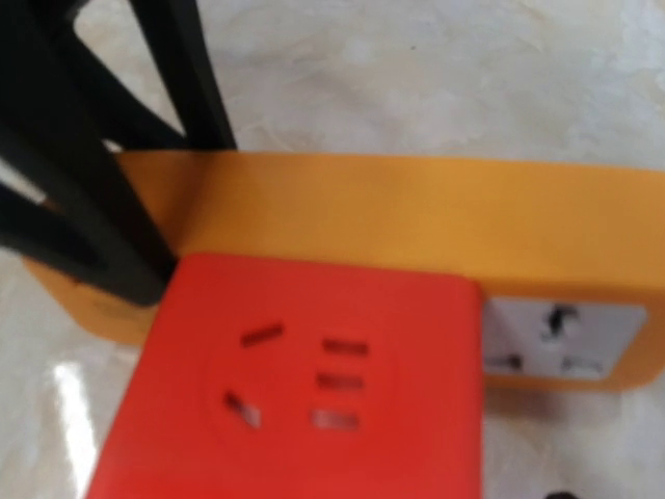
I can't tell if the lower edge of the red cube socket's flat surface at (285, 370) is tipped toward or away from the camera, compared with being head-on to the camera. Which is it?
Toward
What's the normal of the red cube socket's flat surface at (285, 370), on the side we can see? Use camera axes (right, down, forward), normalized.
(-0.05, -0.68, -0.73)
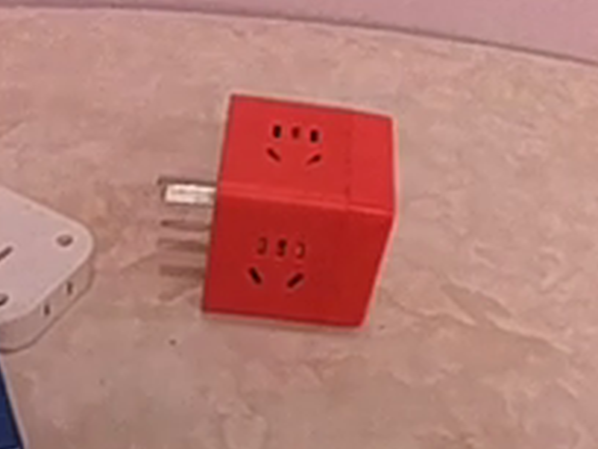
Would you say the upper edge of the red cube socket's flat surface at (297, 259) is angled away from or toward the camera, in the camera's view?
Toward
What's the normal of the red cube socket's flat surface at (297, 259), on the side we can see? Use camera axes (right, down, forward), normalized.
(-0.04, 0.64, -0.76)
